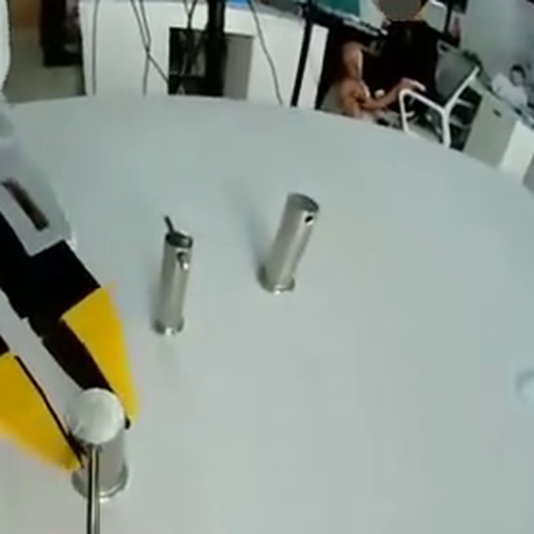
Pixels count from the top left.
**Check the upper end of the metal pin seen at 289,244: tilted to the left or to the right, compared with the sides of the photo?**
right

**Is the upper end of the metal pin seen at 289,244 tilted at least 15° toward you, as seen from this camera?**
yes

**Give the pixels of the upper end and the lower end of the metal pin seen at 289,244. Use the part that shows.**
306,196 and 271,291

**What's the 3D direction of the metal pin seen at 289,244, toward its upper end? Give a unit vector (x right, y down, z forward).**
(0.28, -0.73, -0.62)

